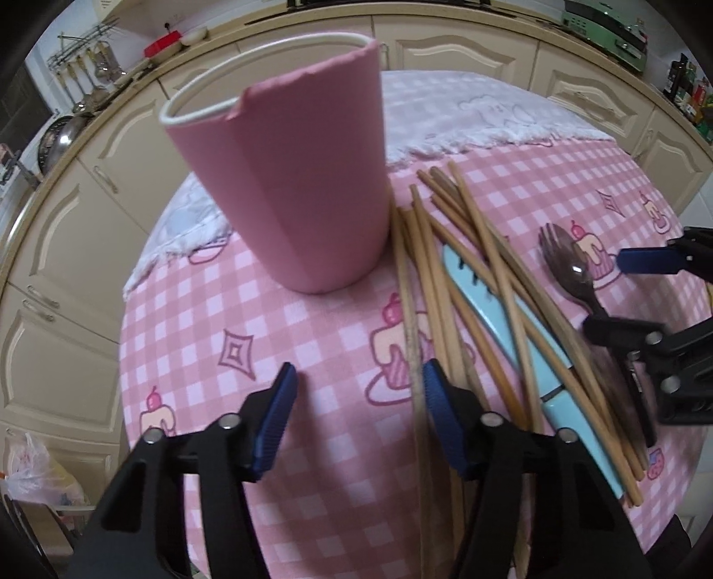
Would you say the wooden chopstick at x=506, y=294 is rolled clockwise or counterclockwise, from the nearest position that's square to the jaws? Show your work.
Ends: upper x=449, y=161; lower x=538, y=434
Axis, lower to upper (right, down, forward): (-0.11, -0.89, 0.44)
Fingers: (0.00, -0.23, 0.97)
Result: counterclockwise

